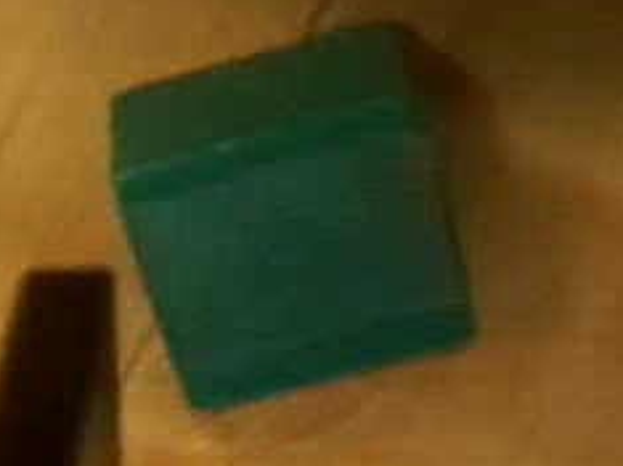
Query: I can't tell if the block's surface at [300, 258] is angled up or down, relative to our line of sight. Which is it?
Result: down
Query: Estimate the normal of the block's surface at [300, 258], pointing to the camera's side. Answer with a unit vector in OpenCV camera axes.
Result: [0.05, 0.39, -0.92]
